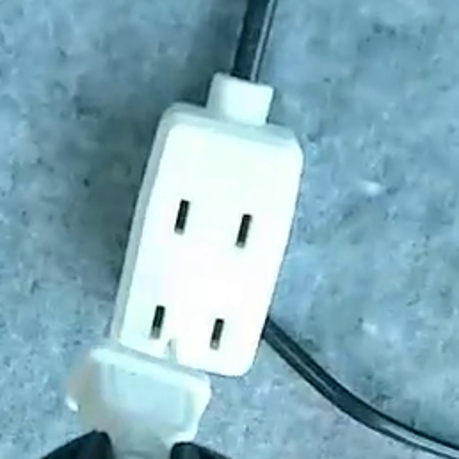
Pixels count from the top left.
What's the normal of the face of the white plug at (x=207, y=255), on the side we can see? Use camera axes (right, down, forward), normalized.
[0.05, 0.27, -0.96]
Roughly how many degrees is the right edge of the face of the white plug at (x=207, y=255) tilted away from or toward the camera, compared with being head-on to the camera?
2° away from the camera
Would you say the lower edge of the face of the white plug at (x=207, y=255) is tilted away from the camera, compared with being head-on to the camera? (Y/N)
Y
